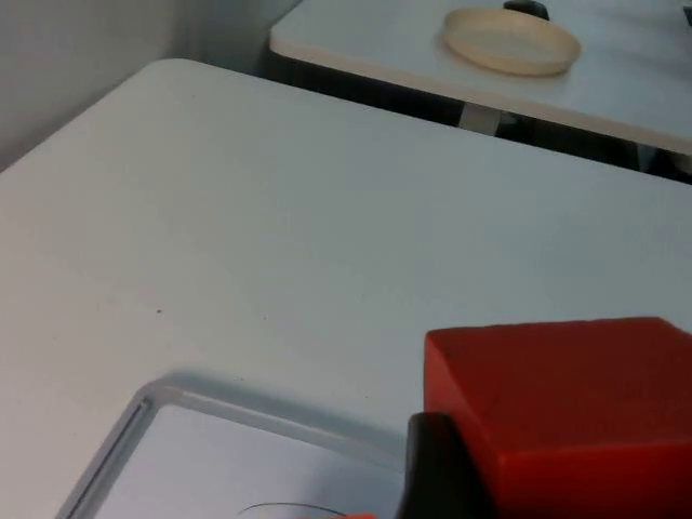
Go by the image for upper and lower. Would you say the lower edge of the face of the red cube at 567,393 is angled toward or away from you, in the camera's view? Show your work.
Normal (right, down, forward): (-0.07, -0.95, -0.30)
Result: Toward.
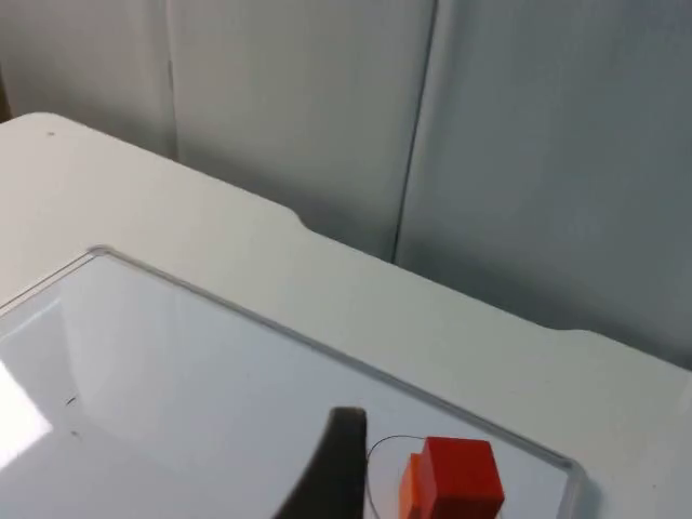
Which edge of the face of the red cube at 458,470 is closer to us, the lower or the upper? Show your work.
Normal (right, down, forward): (0.12, -0.79, -0.60)
Result: Lower.
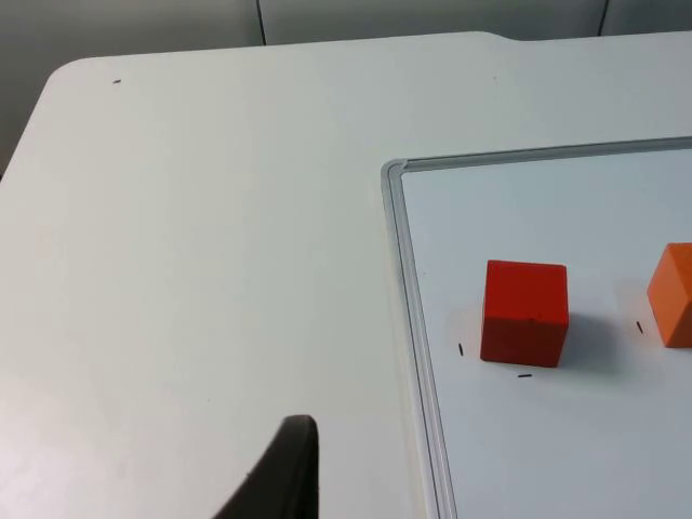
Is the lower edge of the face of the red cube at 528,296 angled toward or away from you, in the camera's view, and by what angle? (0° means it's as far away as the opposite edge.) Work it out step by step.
Normal (right, down, forward): (-0.09, -0.68, -0.73)
Result: Toward by 40 deg.
